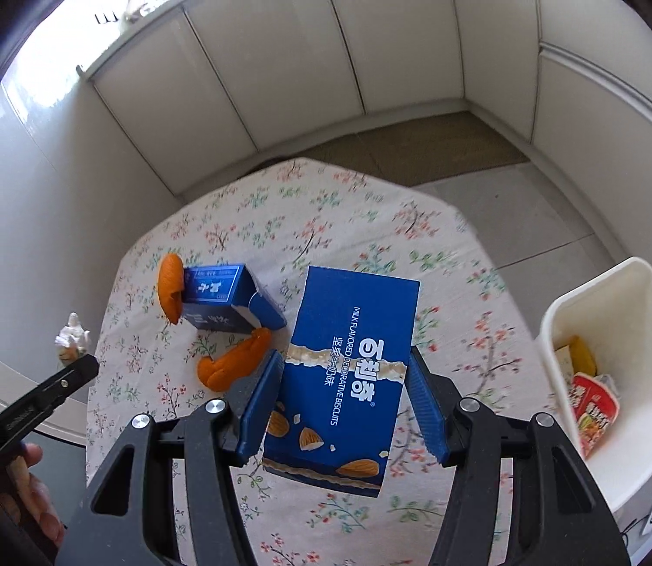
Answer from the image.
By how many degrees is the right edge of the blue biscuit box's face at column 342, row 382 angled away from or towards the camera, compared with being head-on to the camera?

7° towards

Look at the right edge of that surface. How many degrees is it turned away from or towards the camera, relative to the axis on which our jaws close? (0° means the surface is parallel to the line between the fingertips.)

7° towards

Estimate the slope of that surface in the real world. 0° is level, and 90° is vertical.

9°

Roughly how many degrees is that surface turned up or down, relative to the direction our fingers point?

41° up

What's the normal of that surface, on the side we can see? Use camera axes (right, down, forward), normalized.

x=-0.18, y=-0.45, z=-0.88

